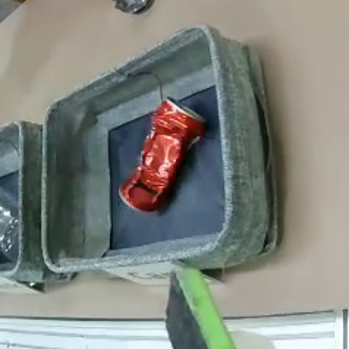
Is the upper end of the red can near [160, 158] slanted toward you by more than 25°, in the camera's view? No
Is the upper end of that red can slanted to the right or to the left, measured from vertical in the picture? Right
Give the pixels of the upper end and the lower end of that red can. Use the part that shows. [184, 107] and [136, 209]
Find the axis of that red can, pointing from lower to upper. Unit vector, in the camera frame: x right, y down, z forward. x=0.42, y=-0.86, z=-0.30
